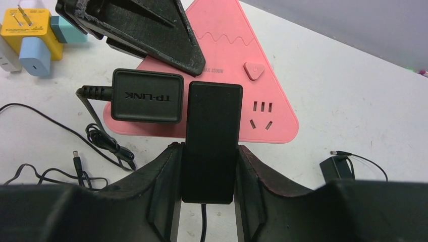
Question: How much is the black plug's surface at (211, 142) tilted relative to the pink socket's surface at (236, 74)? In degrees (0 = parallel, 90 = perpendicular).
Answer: 9°

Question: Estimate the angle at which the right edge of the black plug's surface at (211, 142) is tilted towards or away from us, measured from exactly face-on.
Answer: away from us by 2°

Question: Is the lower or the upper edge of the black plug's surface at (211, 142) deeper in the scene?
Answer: the lower edge

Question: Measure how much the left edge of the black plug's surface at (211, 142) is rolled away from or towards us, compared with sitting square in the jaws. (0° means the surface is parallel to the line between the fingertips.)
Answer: towards us by 2°

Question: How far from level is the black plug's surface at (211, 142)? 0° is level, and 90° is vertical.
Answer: 38°

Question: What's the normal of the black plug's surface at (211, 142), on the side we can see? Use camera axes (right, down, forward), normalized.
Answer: [0.05, 0.12, -0.99]

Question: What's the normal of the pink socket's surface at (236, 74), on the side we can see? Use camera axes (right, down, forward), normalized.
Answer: [0.19, 0.06, -0.98]

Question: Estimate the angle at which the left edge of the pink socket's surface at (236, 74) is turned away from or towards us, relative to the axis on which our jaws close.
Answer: towards us by 10°

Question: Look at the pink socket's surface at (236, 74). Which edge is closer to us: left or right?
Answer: the left edge

